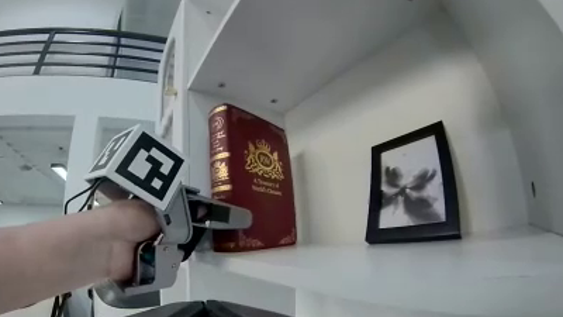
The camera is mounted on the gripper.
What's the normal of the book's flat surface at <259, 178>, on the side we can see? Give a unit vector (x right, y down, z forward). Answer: x=0.77, y=-0.31, z=-0.55
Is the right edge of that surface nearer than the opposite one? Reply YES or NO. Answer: NO
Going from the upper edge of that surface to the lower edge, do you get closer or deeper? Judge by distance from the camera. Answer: closer
